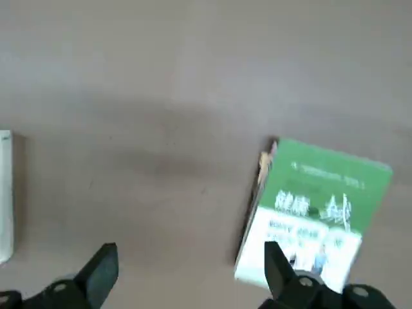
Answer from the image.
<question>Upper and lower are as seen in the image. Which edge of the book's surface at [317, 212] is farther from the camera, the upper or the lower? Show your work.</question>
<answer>Normal (right, down, forward): x=-0.08, y=0.18, z=-0.98
Result: lower</answer>
